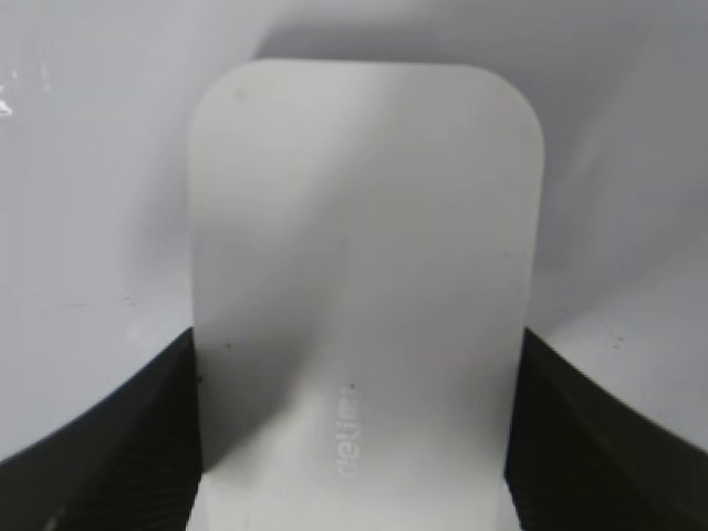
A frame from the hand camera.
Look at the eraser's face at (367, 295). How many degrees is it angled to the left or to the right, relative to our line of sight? left by 3 degrees
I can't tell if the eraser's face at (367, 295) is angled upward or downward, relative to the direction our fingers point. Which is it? up
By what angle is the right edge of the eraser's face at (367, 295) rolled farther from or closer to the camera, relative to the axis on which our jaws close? closer by 5 degrees
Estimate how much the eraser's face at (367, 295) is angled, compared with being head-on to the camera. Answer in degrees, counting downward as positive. 18
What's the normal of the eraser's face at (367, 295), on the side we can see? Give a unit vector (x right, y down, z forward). x=-0.07, y=0.26, z=-0.96
